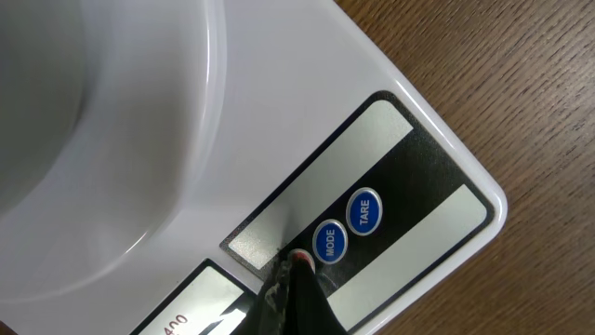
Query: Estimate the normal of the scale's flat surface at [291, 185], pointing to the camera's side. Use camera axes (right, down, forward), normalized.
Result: x=0.00, y=0.25, z=-0.97
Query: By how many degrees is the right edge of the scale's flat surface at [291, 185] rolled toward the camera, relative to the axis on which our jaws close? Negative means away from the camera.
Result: 0
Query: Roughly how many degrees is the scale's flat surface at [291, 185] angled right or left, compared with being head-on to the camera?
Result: 1° left.
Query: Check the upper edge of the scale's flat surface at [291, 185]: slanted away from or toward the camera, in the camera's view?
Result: Toward the camera.
